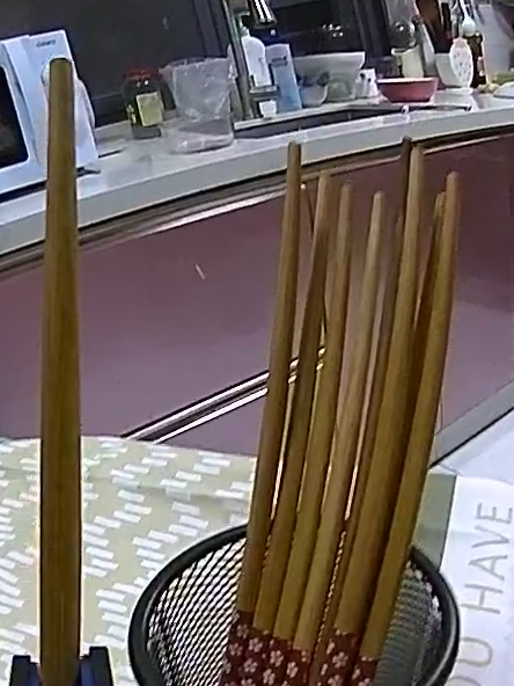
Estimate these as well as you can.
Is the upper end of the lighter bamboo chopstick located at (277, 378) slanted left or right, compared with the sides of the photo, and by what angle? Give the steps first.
Ends: upper (295, 142); lower (243, 615)
Result: 6 deg right
